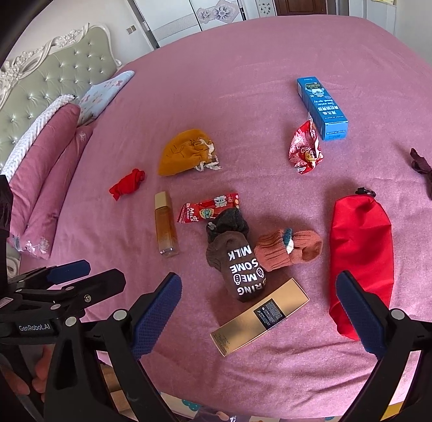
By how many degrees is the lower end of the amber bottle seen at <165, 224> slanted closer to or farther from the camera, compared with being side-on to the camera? 30° closer
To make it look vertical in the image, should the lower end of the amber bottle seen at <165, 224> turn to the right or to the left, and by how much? turn it 6° left
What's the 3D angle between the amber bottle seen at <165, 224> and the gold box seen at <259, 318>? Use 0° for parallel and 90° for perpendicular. 71°
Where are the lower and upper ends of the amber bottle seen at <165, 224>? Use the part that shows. <169, 256> and <162, 191>
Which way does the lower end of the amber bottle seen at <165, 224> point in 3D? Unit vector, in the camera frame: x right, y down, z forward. x=0.21, y=0.84, z=-0.50
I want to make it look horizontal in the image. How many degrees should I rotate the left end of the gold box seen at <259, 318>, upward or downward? turn it 35° up
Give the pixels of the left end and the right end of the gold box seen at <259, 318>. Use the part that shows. <216, 347> and <301, 287>
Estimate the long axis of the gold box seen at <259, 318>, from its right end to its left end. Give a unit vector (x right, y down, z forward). x=-0.80, y=0.59, z=0.02
